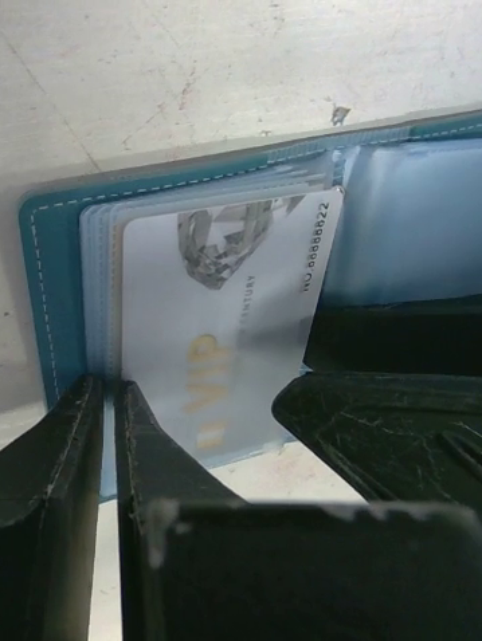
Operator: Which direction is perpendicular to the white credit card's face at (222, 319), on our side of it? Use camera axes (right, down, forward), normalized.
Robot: x=0.46, y=0.52, z=-0.72
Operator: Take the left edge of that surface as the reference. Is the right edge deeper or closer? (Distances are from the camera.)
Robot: Deeper
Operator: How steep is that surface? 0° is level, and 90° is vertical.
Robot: 2°
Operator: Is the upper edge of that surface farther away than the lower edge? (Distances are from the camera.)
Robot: No
